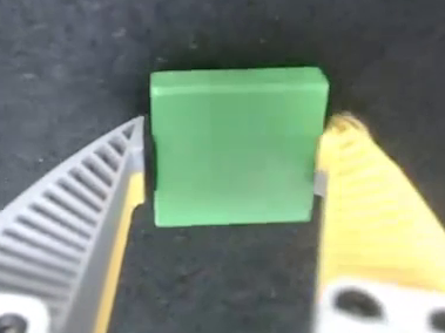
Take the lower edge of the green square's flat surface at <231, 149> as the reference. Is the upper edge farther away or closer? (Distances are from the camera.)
Closer.
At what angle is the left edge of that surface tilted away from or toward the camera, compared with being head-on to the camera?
Toward by 6°.
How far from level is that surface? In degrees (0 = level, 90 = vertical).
4°.
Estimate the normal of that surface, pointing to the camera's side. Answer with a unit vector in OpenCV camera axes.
[0.06, 0.64, -0.76]
